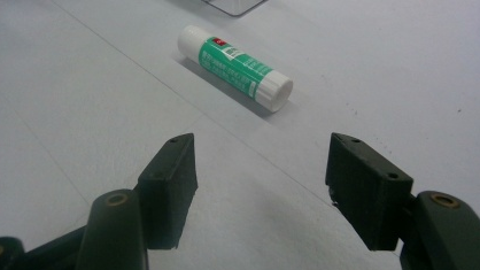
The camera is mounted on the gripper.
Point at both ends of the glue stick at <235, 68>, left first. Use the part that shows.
<180, 32> and <286, 101>

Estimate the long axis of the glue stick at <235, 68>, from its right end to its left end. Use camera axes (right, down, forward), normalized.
x=-0.74, y=-0.57, z=0.36

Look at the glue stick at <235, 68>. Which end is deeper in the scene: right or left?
left

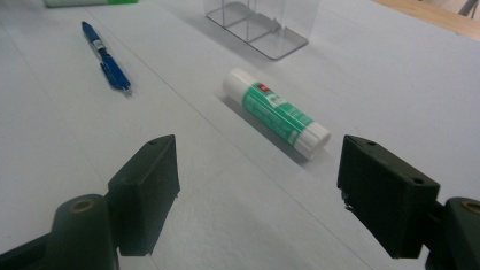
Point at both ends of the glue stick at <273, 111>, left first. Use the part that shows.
<227, 75> and <320, 148>

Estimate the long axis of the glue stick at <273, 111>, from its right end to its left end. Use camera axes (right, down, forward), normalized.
x=-0.67, y=-0.61, z=0.42

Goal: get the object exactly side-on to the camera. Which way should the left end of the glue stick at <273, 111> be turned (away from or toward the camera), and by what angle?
turn it toward the camera by 24°

